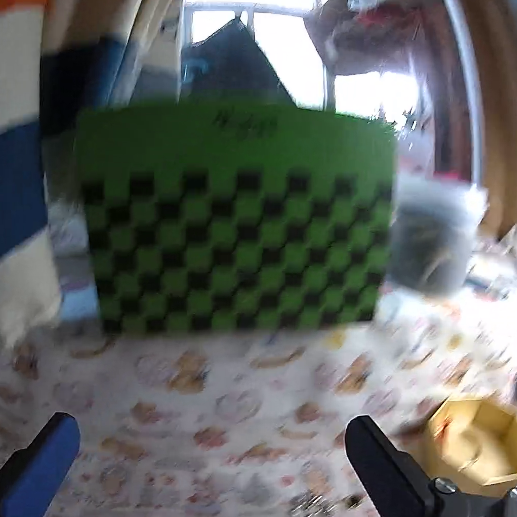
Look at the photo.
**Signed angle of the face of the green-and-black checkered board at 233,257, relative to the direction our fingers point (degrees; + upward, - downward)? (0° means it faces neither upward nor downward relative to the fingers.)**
-14

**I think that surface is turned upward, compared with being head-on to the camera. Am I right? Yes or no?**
No

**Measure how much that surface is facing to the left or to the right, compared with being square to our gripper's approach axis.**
1 degree to the right

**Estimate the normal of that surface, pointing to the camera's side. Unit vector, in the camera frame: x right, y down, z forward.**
[0.17, 0.30, -0.94]

